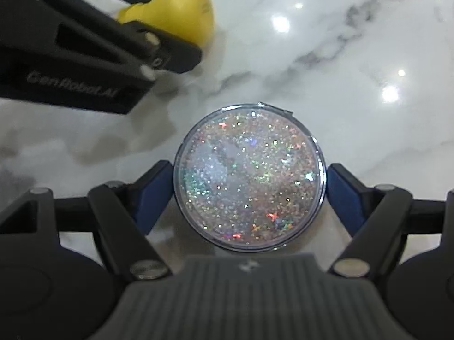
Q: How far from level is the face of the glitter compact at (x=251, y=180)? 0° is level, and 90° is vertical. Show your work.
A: Normal (right, down, forward): [-0.04, -0.20, -0.98]
Up: [-0.06, -0.20, -0.98]
Result: 1 degree
